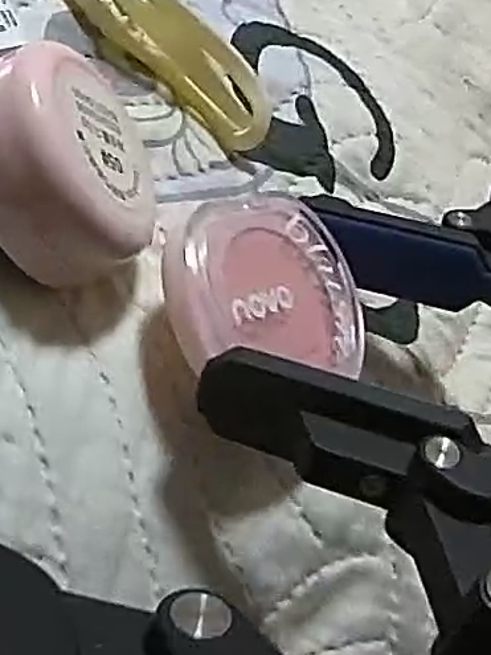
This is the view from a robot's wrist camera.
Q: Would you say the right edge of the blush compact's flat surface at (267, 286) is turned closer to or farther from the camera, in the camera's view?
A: farther
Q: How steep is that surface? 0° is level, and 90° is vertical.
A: 2 degrees
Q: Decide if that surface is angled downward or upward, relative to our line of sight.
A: up
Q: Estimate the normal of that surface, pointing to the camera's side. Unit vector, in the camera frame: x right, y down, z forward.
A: [0.66, -0.30, -0.69]
